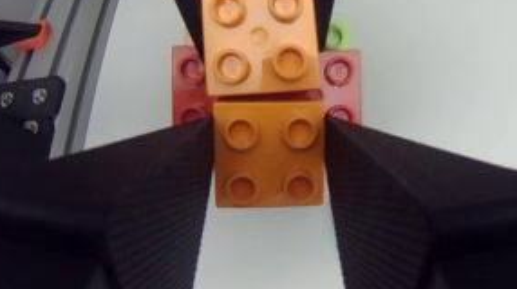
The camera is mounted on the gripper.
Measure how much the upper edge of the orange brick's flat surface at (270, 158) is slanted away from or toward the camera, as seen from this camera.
14 degrees toward
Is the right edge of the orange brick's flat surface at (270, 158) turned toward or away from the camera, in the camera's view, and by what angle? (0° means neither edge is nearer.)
2 degrees toward
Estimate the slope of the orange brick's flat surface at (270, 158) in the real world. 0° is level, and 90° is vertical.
38 degrees
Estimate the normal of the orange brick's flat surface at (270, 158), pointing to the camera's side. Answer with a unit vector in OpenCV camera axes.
x=-0.06, y=0.21, z=-0.98
